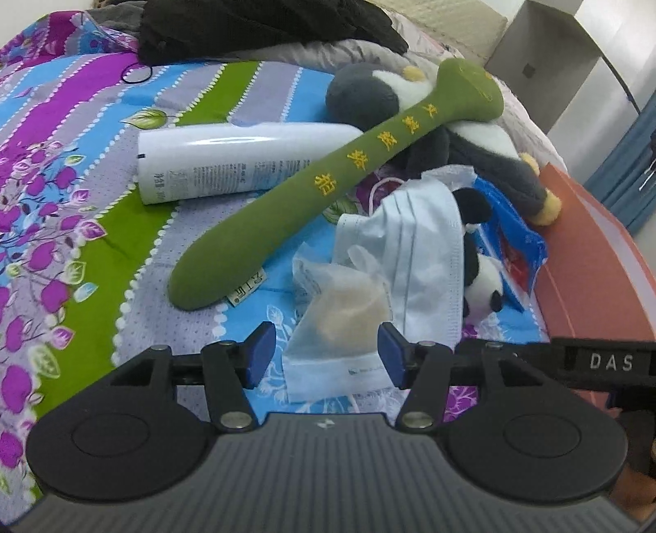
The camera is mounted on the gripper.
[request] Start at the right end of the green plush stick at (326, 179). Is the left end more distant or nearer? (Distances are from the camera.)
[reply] nearer
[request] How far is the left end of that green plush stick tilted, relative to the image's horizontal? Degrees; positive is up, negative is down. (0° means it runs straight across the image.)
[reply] -35
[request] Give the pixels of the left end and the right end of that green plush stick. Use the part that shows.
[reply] (169, 299) and (491, 76)
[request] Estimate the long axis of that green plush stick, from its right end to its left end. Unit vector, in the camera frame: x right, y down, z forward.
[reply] x=-0.70, y=0.62, z=-0.37
